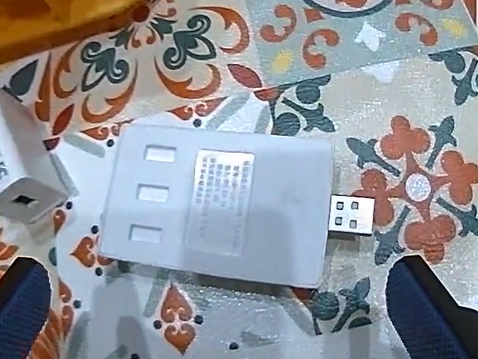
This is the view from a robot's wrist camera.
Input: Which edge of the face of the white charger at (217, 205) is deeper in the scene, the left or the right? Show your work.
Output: Normal (right, down, forward): [-0.16, -0.23, -0.96]
Result: left
